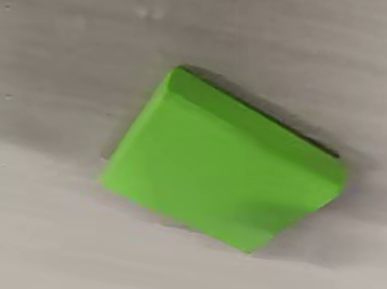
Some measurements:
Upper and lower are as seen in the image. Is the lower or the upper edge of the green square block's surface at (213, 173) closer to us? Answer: Upper
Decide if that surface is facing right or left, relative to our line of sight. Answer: Left
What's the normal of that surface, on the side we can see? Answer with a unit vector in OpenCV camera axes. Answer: (-0.26, 0.75, -0.61)
